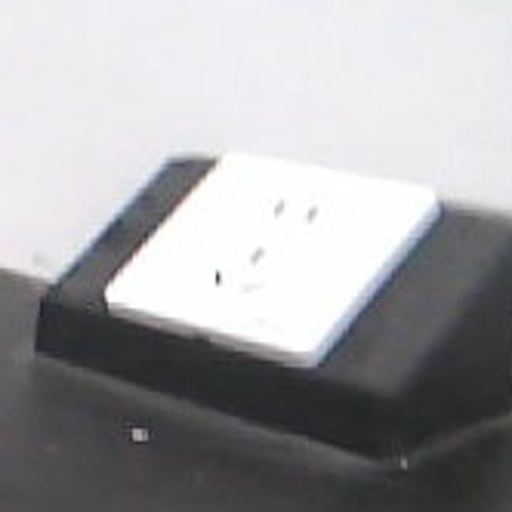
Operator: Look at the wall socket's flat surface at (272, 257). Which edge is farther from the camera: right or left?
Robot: Left.
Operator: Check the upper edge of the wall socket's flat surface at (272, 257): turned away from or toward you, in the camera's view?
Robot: Away.
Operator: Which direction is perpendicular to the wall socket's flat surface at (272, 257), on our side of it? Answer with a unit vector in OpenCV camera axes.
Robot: x=-0.17, y=-0.74, z=-0.65
